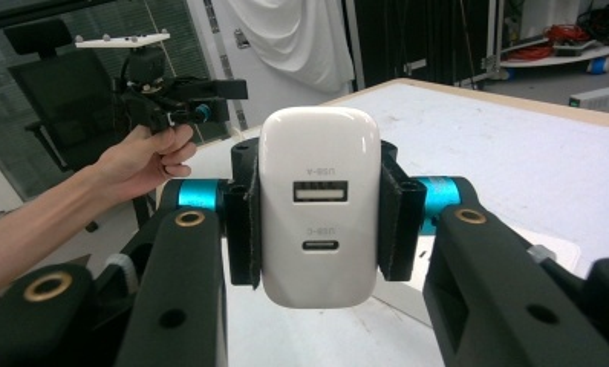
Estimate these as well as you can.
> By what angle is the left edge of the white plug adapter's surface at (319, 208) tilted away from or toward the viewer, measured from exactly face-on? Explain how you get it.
Normal (right, down, forward): (0.02, 0.12, -0.99)
Result: Toward by 4°
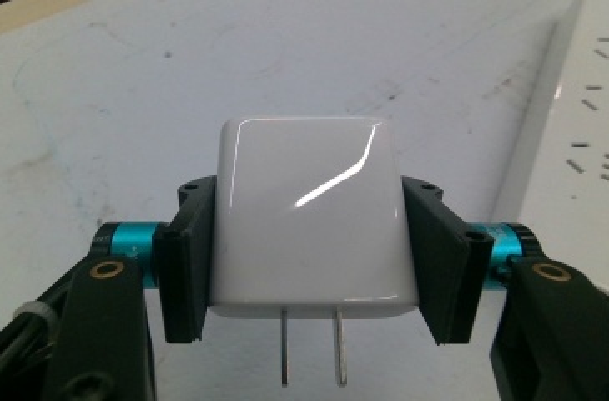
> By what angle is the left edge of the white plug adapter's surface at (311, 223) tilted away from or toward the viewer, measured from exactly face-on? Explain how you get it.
Normal (right, down, forward): (0.11, -0.45, -0.89)
Result: Toward by 8°
